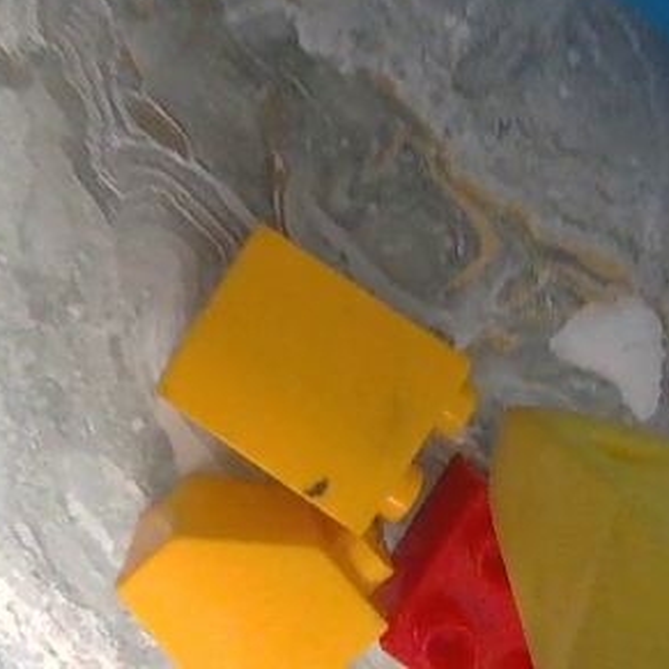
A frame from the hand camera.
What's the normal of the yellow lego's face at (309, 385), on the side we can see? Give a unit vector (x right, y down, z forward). x=0.08, y=0.14, z=-0.99
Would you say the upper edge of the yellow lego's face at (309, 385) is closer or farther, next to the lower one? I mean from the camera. Closer.
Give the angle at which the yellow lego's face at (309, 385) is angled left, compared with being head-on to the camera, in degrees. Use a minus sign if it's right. -3
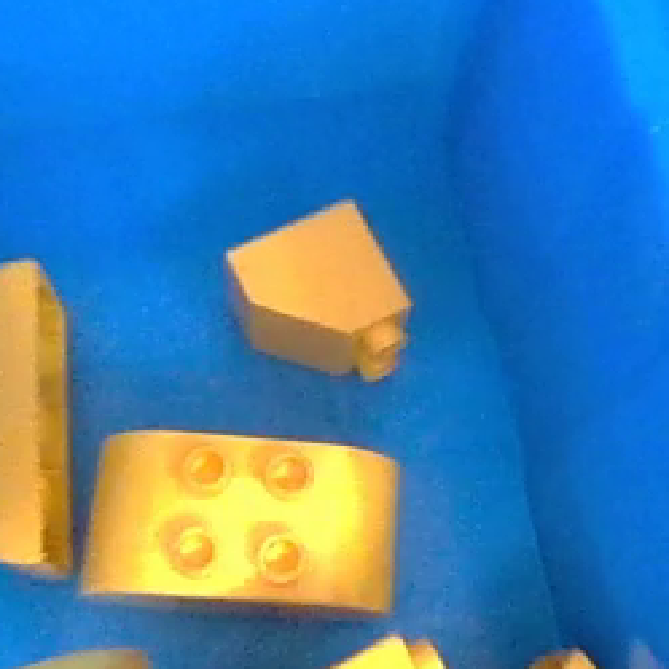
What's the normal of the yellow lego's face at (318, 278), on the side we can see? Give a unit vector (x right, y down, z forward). x=0.06, y=-0.31, z=-0.95
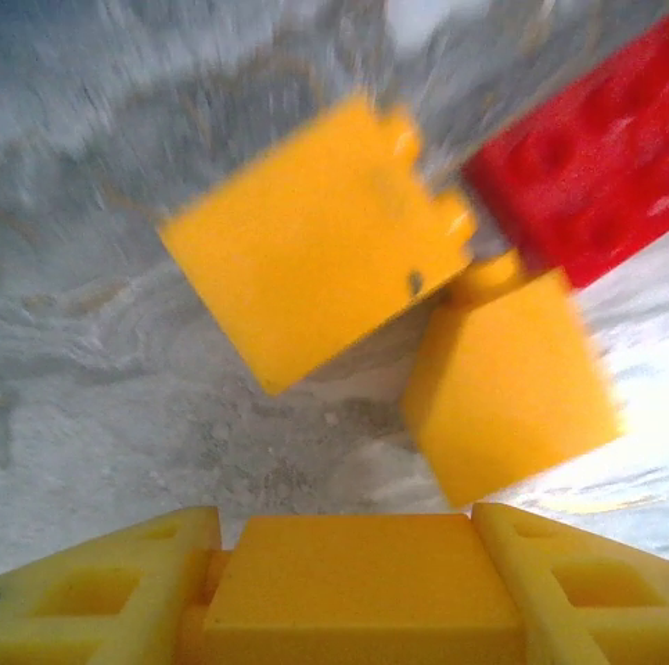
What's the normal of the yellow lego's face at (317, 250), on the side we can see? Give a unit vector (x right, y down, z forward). x=-0.01, y=0.08, z=-1.00
